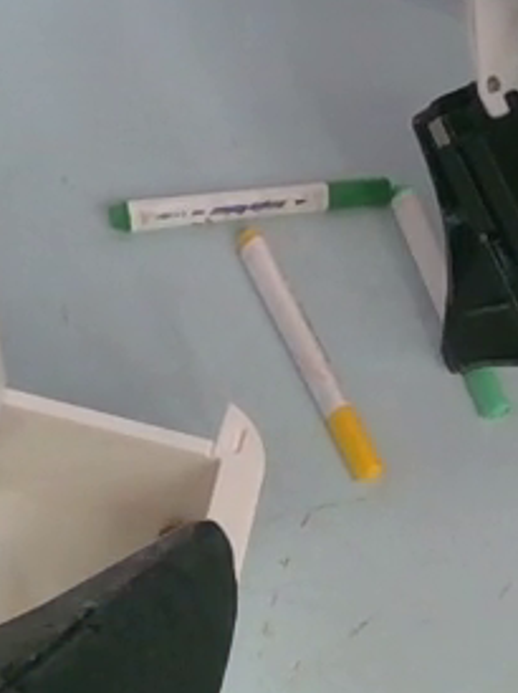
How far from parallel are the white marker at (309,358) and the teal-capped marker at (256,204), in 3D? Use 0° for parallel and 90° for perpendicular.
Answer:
81 degrees.
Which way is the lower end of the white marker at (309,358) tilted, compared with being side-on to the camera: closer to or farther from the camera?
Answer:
Closer.
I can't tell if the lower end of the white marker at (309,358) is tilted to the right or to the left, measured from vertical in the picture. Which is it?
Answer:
Right.
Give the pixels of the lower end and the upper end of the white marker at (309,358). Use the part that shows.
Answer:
(373,480) and (243,231)
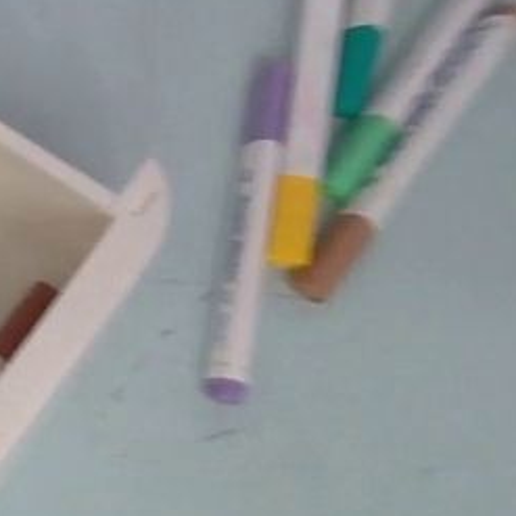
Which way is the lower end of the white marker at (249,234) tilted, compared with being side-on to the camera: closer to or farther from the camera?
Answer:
Closer.
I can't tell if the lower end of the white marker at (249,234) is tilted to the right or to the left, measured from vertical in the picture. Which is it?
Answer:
Left.
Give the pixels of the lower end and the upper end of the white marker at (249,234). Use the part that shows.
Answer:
(223,403) and (275,59)
